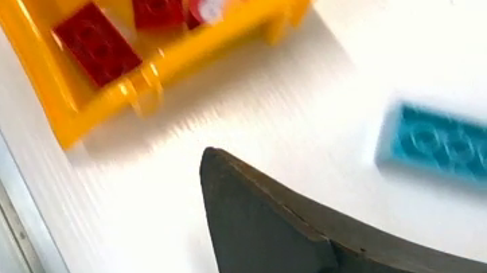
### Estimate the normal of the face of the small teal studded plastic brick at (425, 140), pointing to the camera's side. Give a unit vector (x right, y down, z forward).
[0.07, -0.20, -0.98]

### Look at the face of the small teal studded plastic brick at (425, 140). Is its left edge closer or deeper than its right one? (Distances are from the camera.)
Closer.

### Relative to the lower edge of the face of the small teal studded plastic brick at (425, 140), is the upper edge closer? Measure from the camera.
Nope.

